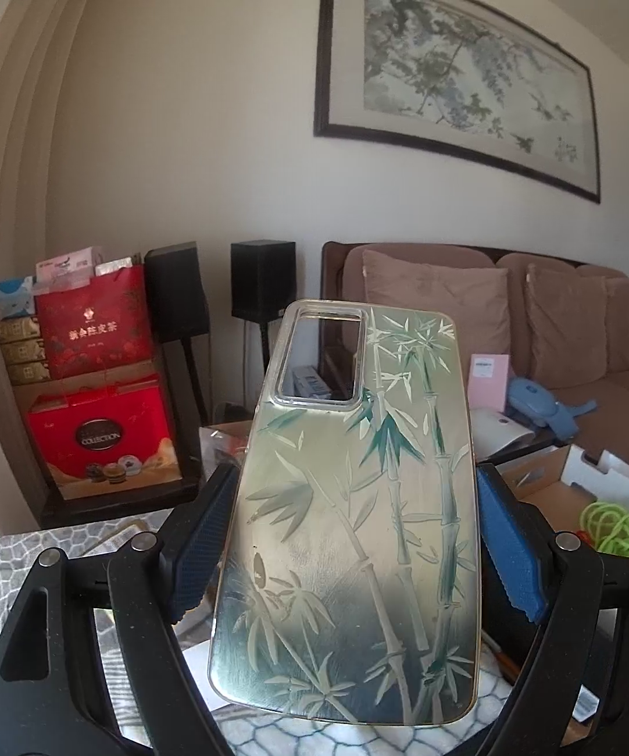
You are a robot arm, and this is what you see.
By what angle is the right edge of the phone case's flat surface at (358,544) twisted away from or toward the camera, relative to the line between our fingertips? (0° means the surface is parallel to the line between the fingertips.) 0°
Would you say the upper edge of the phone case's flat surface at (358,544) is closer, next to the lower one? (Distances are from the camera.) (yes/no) no
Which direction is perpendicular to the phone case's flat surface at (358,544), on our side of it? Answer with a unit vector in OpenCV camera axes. (-0.06, -0.67, -0.74)
